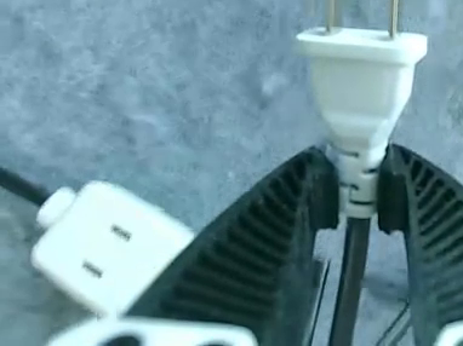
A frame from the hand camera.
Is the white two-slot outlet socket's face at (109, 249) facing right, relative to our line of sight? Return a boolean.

False

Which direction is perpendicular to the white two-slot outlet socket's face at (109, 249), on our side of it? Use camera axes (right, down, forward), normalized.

x=-0.19, y=-0.12, z=-0.98

